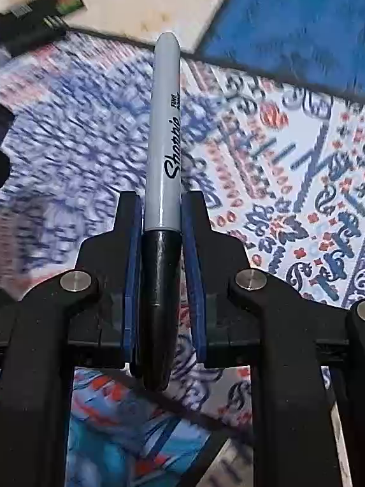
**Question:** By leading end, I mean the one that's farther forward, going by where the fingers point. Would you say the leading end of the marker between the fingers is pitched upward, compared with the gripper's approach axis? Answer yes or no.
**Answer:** yes

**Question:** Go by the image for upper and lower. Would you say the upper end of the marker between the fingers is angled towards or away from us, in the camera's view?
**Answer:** away

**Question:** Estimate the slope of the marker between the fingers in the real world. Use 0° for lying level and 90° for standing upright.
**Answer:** 6°

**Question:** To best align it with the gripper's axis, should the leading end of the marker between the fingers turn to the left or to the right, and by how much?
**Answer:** turn it 3° left

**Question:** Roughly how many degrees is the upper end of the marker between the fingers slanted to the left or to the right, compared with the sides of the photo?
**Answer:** 2° right

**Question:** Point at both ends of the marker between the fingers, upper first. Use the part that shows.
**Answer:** (x=167, y=32) and (x=157, y=390)

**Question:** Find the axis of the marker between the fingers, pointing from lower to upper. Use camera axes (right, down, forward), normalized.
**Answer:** [0.00, -0.93, 0.36]

